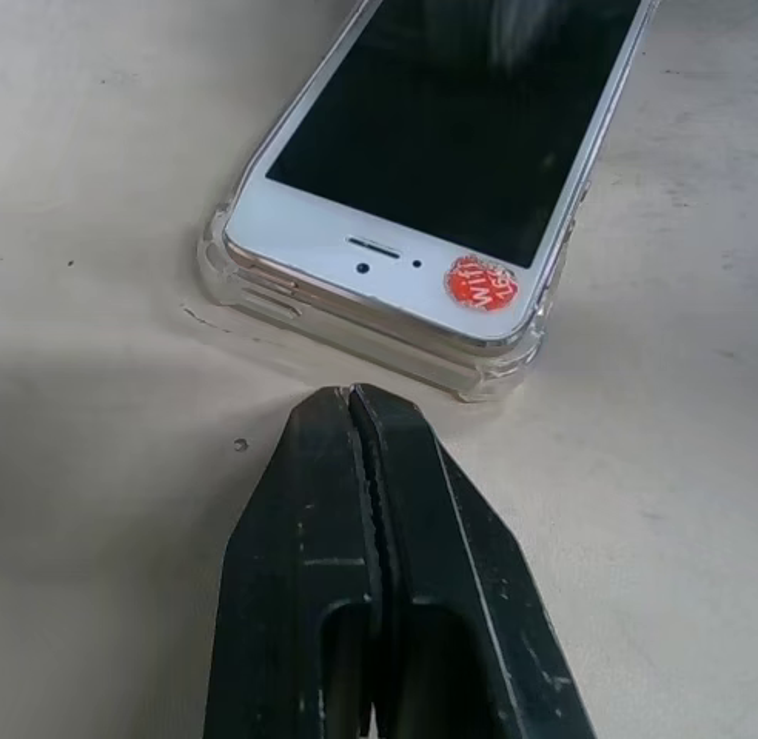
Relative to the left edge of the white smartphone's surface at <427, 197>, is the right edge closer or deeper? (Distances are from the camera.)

deeper

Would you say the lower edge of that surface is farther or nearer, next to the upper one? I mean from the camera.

nearer

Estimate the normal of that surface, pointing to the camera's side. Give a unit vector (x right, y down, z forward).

x=0.12, y=-0.43, z=-0.90

